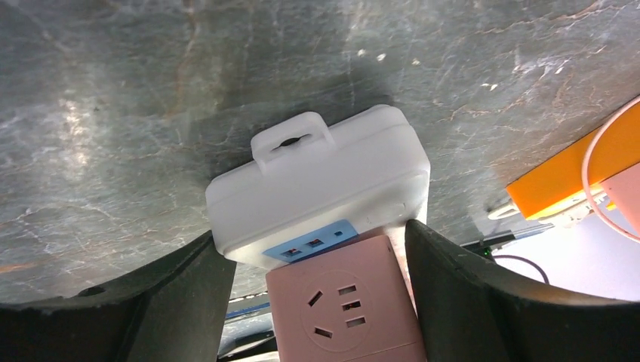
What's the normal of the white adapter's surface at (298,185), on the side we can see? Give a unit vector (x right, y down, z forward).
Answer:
x=-0.24, y=-0.19, z=-0.95
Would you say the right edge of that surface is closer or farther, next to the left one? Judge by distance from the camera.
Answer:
closer
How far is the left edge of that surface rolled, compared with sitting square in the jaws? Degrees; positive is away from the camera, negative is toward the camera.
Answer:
13
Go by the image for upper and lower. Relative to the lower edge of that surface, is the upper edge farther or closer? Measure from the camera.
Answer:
farther
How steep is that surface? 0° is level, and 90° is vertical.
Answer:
80 deg
